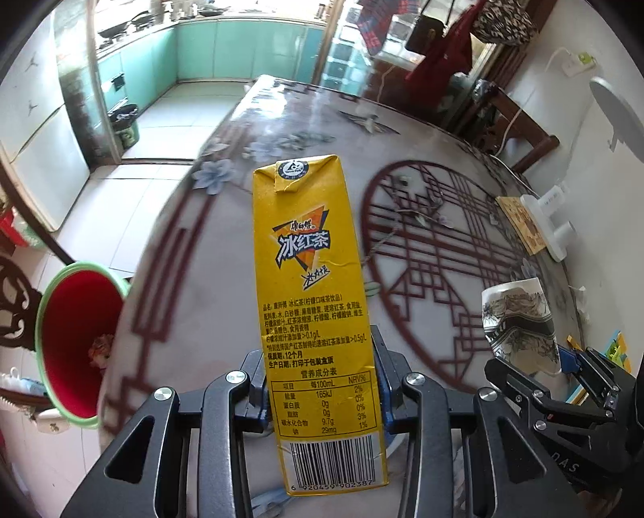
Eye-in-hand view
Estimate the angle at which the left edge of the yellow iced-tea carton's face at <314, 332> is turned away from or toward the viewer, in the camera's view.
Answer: Away from the viewer by 4°.
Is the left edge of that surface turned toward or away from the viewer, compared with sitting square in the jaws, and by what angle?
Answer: Away from the viewer by 3°.
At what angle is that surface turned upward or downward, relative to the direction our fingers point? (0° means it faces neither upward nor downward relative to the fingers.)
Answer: Upward by 30°.
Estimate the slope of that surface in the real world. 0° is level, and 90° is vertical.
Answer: 21°.
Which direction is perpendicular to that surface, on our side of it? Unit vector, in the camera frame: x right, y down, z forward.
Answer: (-0.05, -0.28, -0.96)
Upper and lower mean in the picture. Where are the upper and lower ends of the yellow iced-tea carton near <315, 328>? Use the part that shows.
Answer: <296, 158> and <338, 494>
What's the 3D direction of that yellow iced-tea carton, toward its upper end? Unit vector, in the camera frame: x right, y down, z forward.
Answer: (-0.12, -0.95, 0.28)
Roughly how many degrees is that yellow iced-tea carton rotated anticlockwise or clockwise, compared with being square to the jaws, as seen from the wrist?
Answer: Anticlockwise by 8°.
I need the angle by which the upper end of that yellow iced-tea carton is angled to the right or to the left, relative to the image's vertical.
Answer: To the left by 7°.
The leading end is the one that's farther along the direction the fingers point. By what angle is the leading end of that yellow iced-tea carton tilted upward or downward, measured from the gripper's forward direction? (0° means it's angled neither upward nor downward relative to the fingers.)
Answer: Upward by 60°.
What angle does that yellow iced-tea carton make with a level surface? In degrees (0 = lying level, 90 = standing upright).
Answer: 11°.
